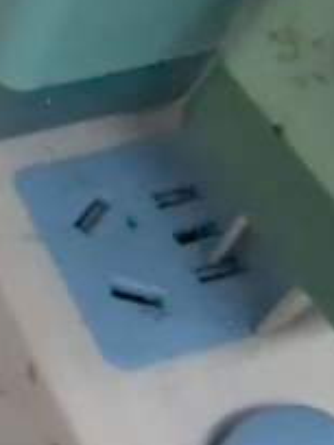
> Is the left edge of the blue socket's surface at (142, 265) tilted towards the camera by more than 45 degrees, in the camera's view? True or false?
false
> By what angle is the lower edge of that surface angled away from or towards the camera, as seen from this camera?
33 degrees towards the camera
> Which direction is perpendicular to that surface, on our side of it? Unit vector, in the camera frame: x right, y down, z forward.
(0.34, -0.53, -0.77)
